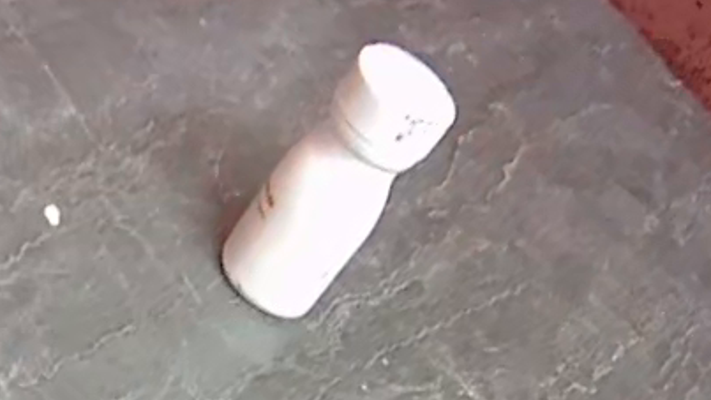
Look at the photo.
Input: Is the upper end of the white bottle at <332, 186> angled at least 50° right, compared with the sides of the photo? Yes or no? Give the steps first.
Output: Ends: upper <425, 64>; lower <248, 299>
Result: No
